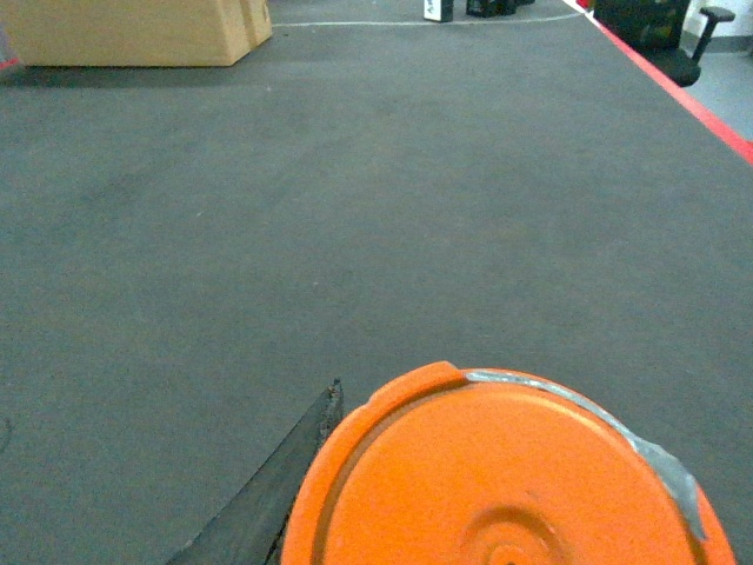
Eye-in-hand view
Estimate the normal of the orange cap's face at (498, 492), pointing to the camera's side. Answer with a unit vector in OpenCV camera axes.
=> (-0.03, -0.45, -0.89)
